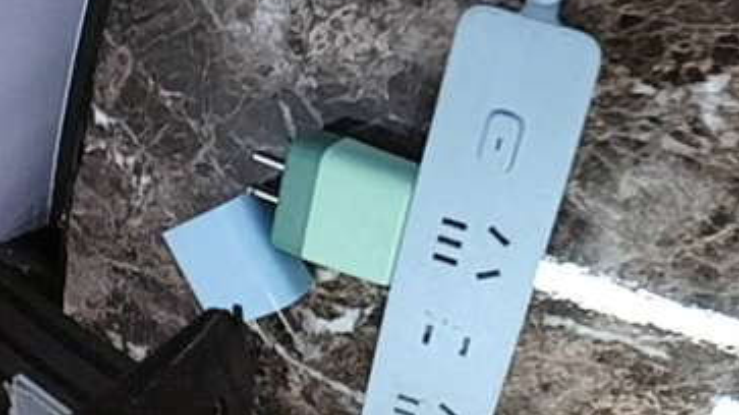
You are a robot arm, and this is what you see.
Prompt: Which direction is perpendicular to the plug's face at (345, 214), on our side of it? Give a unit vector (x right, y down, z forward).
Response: x=-0.30, y=0.29, z=-0.91

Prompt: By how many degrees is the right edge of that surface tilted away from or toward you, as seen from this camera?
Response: 20° toward

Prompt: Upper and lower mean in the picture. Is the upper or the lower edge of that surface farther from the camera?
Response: Lower

